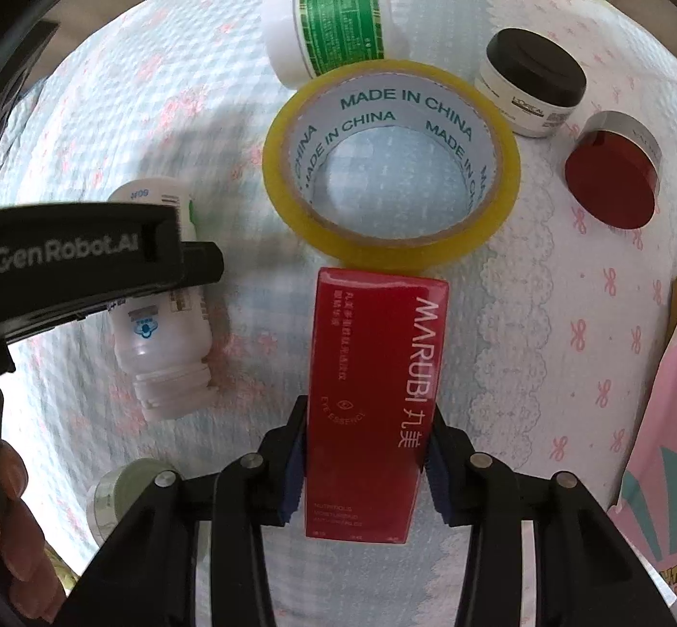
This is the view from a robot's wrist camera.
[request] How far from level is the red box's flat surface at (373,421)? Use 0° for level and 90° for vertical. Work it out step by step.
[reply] Normal (right, down, forward): (-0.13, 0.02, -0.99)
Up: (-0.16, 0.01, -0.99)
Result: 2 degrees
